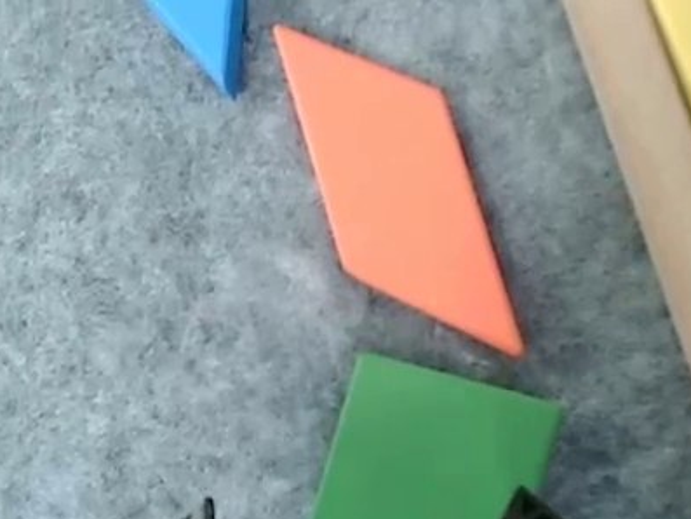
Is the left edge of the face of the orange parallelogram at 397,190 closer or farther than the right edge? farther
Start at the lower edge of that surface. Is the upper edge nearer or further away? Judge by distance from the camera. further away
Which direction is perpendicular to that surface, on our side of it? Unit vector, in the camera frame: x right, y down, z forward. (-0.23, -0.21, -0.95)
